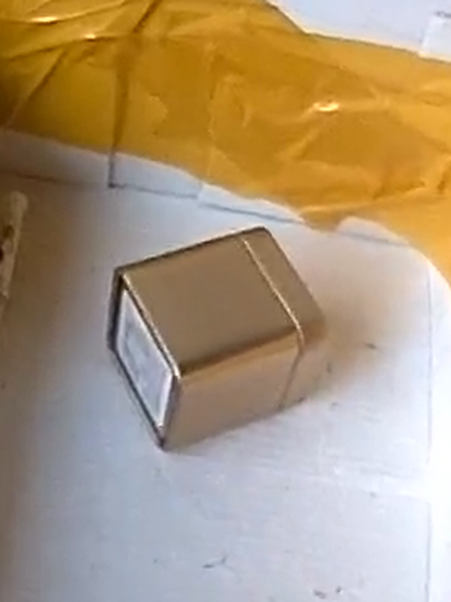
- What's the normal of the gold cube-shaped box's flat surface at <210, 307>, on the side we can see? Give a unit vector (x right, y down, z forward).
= x=0.17, y=-0.55, z=-0.82
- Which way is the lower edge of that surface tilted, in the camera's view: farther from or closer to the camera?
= closer
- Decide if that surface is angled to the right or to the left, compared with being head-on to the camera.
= right
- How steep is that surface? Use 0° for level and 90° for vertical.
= 3°
